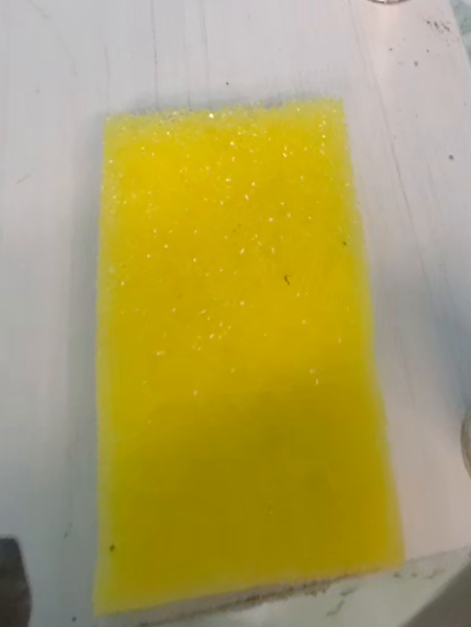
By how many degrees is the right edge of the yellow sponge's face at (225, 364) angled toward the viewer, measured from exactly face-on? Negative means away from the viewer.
5

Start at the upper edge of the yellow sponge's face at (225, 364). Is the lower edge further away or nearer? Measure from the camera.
Nearer.

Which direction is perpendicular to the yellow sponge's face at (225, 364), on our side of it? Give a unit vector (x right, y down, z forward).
(-0.06, -0.33, -0.94)

